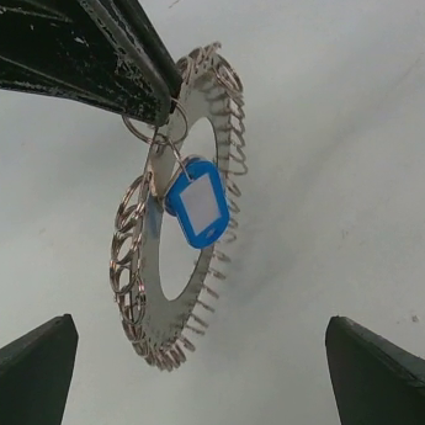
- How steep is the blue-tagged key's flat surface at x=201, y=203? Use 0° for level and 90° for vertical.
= 66 degrees.
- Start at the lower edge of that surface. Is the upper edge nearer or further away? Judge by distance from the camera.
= Nearer.
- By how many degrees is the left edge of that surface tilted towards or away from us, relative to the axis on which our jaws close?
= 37 degrees towards.
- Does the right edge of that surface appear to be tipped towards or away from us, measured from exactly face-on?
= Away.
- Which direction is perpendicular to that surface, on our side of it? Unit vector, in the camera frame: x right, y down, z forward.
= [0.62, 0.31, -0.72]
